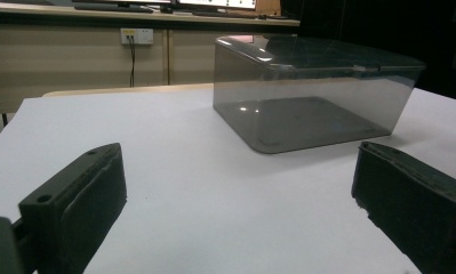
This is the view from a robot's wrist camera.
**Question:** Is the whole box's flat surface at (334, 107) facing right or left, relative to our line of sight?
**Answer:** Right

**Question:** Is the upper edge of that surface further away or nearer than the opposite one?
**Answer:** Nearer

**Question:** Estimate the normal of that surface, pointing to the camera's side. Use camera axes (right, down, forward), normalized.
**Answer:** x=0.38, y=0.48, z=-0.79

